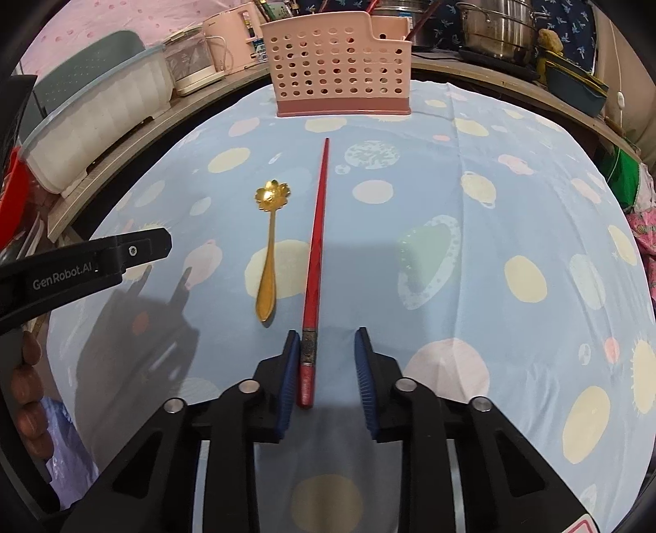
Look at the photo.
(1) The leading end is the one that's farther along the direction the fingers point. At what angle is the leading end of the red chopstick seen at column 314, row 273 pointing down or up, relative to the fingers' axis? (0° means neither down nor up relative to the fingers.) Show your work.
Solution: Ends: upper column 327, row 138; lower column 305, row 408
Axis, lower to upper (right, down, forward): x=0.04, y=-0.80, z=0.60
Fingers: x=0.00, y=-0.22, z=0.98
Result: 41° up.
